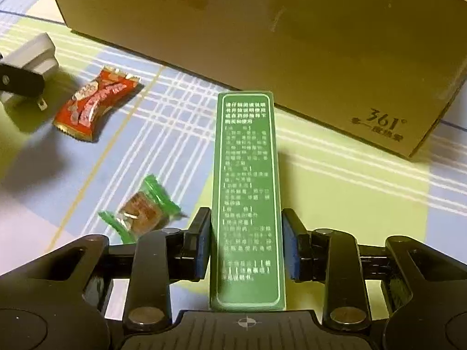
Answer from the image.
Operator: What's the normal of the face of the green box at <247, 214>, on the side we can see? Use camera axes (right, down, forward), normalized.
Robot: [-0.06, -0.47, -0.88]
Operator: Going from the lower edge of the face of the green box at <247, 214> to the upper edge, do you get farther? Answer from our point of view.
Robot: Yes.
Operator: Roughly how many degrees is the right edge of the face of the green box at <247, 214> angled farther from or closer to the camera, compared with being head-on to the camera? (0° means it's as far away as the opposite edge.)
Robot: Closer by 1°.
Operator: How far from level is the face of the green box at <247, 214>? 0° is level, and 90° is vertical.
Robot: 3°.
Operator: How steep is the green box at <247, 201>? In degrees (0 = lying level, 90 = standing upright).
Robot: 2°.
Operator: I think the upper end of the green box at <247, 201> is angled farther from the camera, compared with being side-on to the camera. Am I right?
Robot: Yes.
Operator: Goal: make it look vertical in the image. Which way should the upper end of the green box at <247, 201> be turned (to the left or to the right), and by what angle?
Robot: 0°.
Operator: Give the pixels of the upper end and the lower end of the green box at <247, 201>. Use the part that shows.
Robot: <247, 91> and <247, 311>
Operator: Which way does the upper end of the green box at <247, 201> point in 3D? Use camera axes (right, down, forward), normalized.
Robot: [0.02, -0.88, 0.47]
